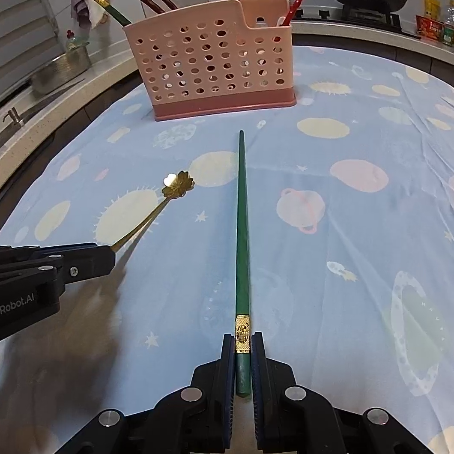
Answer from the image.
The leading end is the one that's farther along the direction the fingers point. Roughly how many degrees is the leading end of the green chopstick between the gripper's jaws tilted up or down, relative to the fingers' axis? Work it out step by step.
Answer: Ends: upper [242, 130]; lower [243, 396]
Axis, lower to upper (right, down, forward): (0.03, -0.71, 0.71)
Fingers: (0.06, -0.07, 1.00)
Result: Up by 41°
